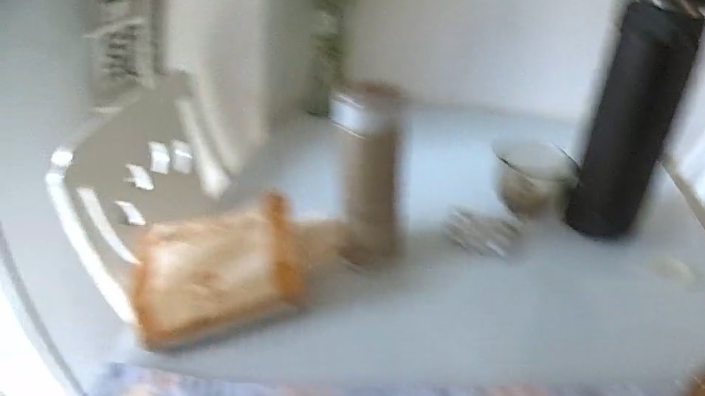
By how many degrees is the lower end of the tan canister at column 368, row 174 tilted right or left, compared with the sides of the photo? right by 1 deg
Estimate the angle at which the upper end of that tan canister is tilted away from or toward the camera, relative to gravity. 0 deg
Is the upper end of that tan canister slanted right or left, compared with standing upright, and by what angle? left by 1 deg
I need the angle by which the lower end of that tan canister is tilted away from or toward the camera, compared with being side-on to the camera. away from the camera by 29 deg
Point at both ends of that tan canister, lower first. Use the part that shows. column 373, row 266 and column 370, row 83
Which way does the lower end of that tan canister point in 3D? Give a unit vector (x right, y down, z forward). (0.08, 0.86, 0.51)
